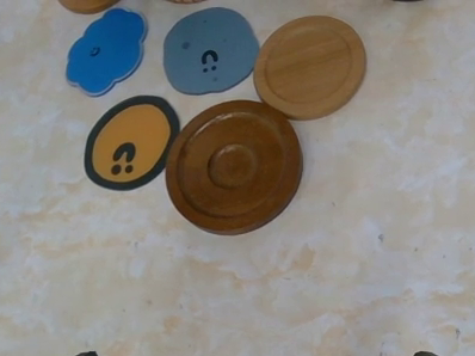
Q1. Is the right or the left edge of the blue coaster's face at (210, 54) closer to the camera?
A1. Right

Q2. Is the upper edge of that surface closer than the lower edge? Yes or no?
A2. No

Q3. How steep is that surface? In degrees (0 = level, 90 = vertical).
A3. 0°

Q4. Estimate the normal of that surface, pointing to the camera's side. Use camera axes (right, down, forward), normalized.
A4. [-0.29, -0.41, -0.86]

